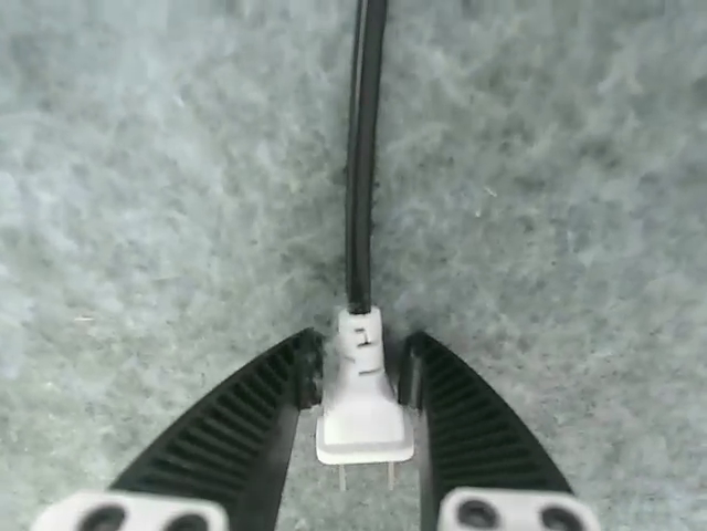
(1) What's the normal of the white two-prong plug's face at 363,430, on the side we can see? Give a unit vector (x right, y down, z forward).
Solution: x=-0.03, y=0.07, z=-1.00
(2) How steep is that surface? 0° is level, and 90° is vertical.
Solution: 24°
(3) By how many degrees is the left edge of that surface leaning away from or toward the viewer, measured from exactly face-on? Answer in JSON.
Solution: {"direction": "away", "degrees": 1}
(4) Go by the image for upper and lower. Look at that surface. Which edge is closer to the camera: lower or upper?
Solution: Upper
